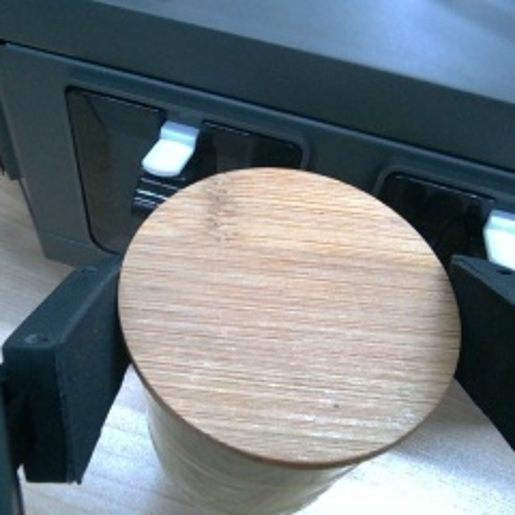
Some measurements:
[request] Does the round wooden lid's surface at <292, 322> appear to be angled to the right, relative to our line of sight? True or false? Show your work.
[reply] Normal (right, down, forward): [0.11, -0.53, -0.84]
Result: true
